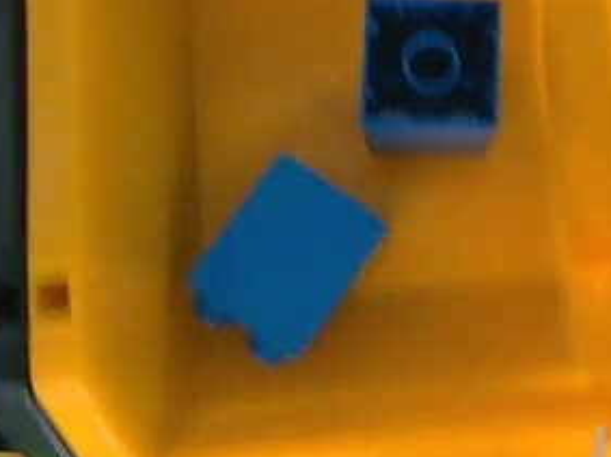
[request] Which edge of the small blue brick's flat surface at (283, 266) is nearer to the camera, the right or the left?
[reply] The right edge.
